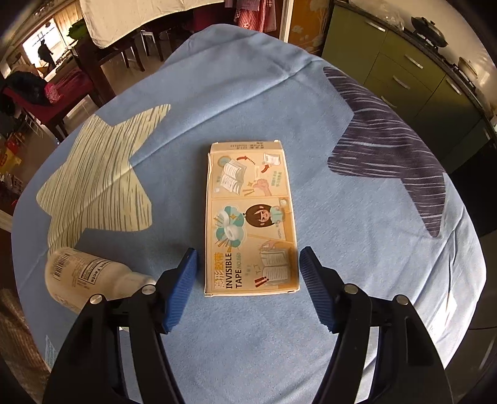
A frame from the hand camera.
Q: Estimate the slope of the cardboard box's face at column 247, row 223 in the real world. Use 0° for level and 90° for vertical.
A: 1°
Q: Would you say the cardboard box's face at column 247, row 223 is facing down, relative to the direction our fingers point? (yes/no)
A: no
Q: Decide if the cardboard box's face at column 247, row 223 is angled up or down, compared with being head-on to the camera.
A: up
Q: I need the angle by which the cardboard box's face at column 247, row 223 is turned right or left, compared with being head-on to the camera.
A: left by 1°
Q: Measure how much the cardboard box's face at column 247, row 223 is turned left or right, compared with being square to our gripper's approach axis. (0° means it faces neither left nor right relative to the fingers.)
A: left by 1°
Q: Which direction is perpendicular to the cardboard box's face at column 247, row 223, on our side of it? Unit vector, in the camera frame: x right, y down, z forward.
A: [-0.01, -0.36, -0.93]
